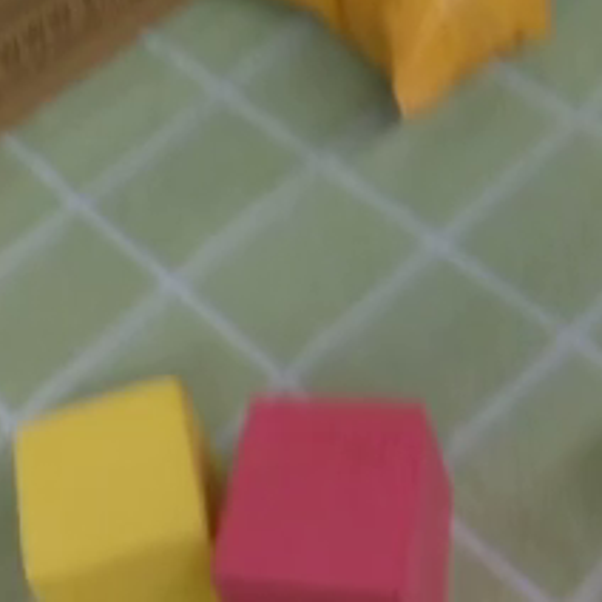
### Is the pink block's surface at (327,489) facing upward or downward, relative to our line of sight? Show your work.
Normal (right, down, forward): x=-0.20, y=-0.54, z=-0.82
Result: upward

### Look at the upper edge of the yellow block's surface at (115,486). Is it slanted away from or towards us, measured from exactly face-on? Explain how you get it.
Normal (right, down, forward): x=-0.22, y=-0.57, z=-0.79
Result: away from us

